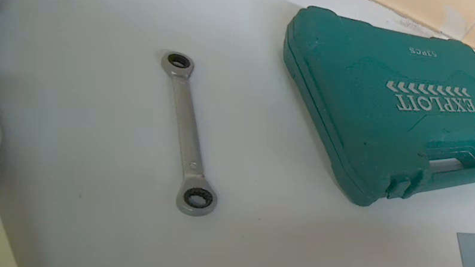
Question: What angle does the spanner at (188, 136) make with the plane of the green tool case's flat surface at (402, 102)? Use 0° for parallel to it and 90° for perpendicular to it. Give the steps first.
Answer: Ends: lower (198, 215); upper (176, 52)
Axis, upper to lower (right, down, forward): (0.08, 0.81, -0.58)
Other normal: (0.24, -0.55, -0.80)
Result: 2 deg

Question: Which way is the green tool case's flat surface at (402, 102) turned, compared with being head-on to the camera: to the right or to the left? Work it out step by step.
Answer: Normal (right, down, forward): (0.24, -0.55, -0.80)
Result: Right

